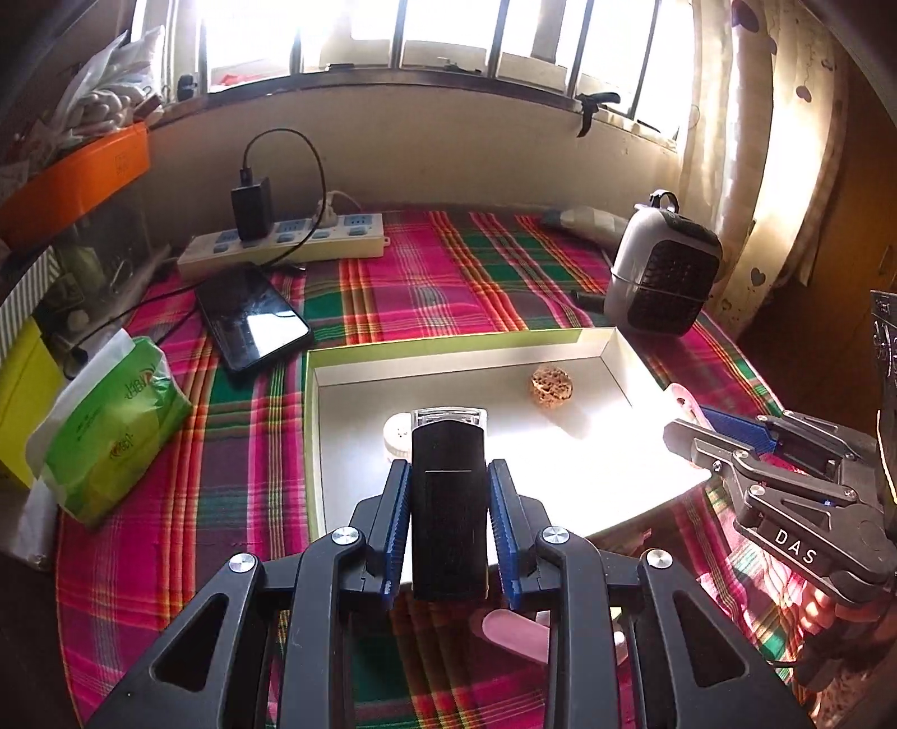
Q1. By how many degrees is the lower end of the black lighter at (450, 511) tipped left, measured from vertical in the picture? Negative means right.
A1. -1

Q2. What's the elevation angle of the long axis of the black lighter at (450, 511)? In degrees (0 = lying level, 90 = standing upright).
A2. 15°.

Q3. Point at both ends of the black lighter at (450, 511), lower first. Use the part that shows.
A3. (451, 605) and (448, 416)

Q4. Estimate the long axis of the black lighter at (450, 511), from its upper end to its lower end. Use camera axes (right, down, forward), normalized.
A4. x=0.02, y=0.88, z=-0.48

